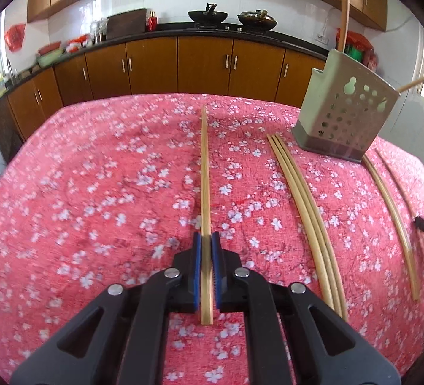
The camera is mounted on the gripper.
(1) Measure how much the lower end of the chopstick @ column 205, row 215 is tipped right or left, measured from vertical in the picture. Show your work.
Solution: Ends: lower column 207, row 324; upper column 204, row 106
Result: right by 1 degree
